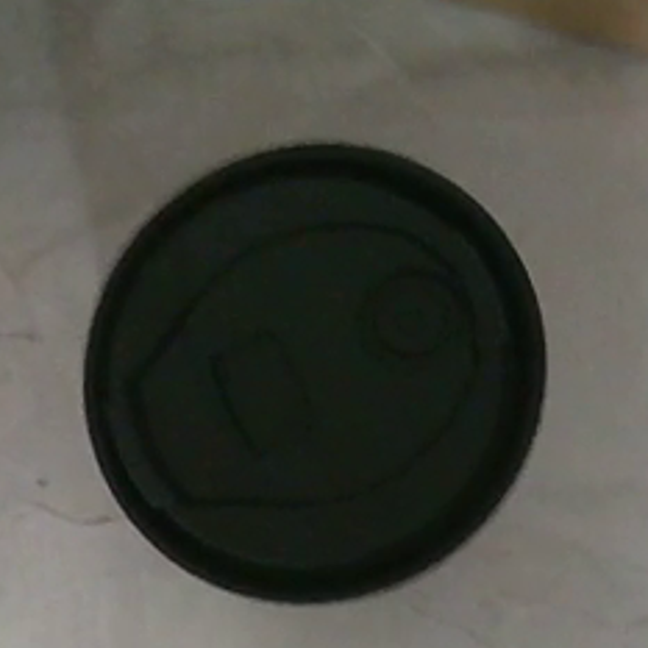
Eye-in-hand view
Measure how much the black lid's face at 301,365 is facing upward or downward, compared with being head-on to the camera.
up by 5 deg
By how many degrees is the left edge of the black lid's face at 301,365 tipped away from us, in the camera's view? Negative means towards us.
2
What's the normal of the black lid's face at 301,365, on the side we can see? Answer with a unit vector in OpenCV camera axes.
(-0.01, -0.13, -0.99)
